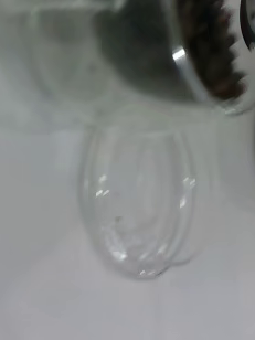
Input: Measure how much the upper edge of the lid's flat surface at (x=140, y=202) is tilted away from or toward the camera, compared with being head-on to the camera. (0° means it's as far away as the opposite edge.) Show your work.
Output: Normal (right, down, forward): x=0.81, y=0.01, z=-0.58
Result: 4 deg toward
